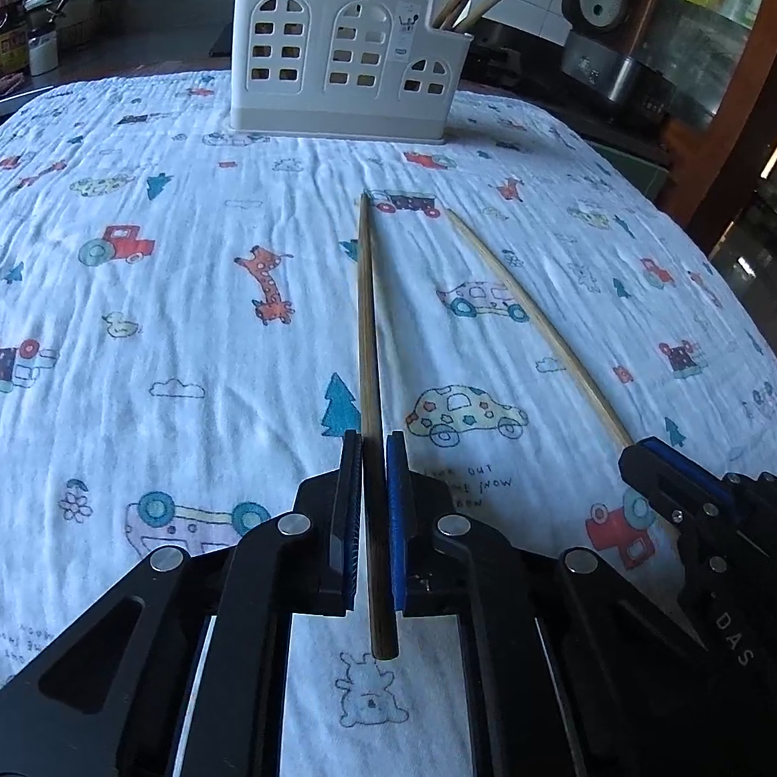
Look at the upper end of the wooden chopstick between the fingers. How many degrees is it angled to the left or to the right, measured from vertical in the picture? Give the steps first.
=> Ends: upper [362, 192]; lower [384, 659]
Result: 3 degrees left
